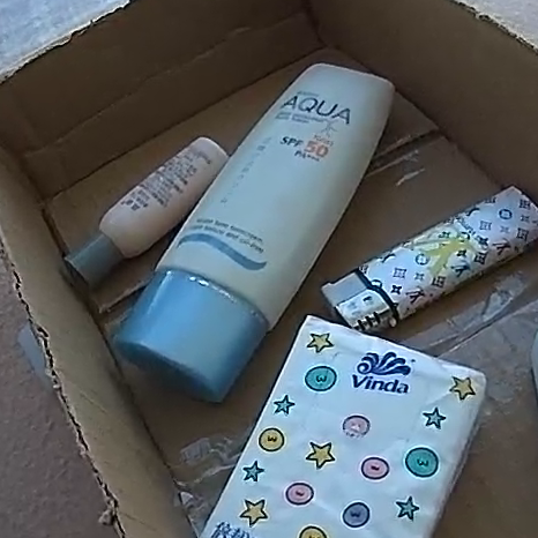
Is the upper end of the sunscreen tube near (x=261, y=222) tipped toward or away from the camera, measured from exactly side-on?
away from the camera
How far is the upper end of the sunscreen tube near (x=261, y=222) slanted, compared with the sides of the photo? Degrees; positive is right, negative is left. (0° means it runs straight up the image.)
33
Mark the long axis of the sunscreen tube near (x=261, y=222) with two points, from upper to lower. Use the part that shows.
(x=363, y=65) and (x=158, y=381)
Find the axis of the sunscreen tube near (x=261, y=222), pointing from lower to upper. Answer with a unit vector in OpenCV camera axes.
x=0.48, y=-0.77, z=0.42
